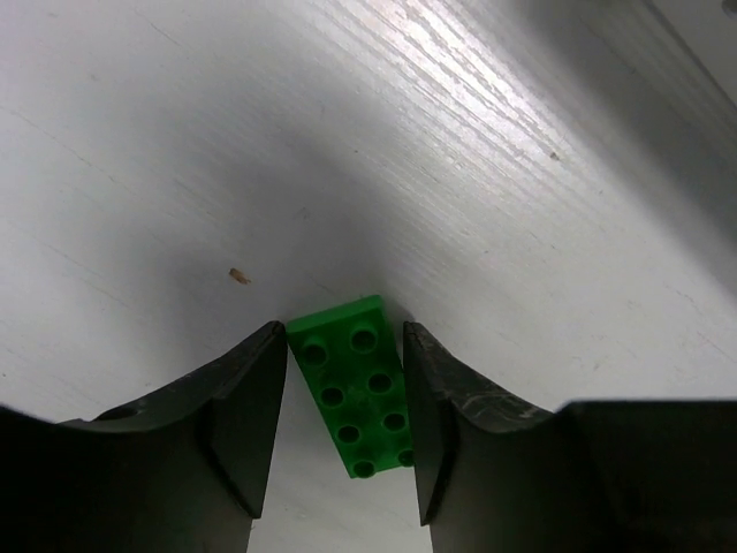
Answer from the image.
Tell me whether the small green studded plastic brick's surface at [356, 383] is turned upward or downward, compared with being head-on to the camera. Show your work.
Normal (right, down, forward): (0.06, 0.37, -0.93)
Result: down
